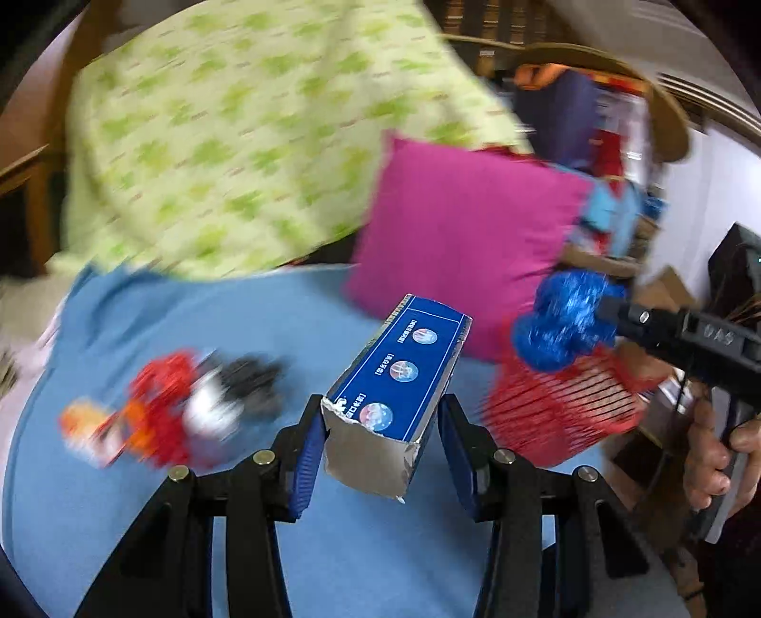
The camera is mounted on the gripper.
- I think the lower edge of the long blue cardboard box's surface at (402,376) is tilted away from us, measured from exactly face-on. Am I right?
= no
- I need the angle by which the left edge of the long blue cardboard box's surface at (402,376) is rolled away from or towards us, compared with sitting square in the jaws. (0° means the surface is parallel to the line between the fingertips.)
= away from us by 2 degrees
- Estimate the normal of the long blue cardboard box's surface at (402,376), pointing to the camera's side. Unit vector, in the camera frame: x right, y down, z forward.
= (-0.02, -0.83, -0.56)
